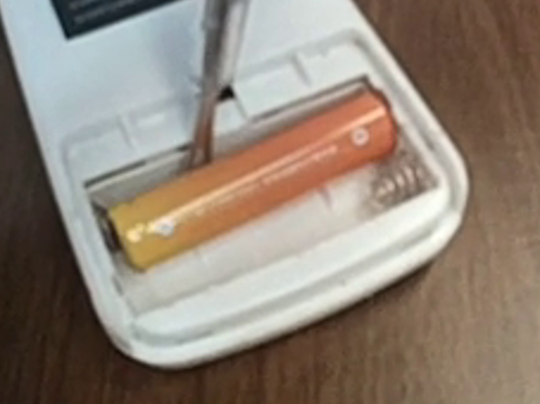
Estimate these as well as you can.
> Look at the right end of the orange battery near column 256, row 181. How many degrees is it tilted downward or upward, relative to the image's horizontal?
up by 26°
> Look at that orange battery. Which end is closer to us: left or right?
left
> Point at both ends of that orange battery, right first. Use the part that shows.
column 391, row 114 and column 118, row 245
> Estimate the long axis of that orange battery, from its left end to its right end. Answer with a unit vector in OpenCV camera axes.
(0.87, -0.43, 0.24)
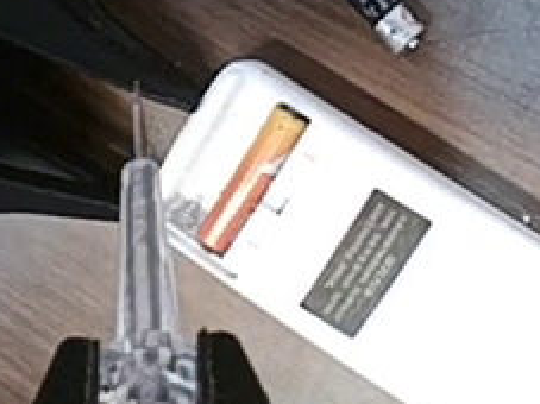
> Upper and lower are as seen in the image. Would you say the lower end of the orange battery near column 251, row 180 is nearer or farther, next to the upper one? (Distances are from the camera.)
farther
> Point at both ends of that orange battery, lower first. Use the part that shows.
column 207, row 249 and column 293, row 110
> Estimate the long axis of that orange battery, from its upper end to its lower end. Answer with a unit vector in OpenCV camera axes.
(-0.51, 0.81, 0.28)
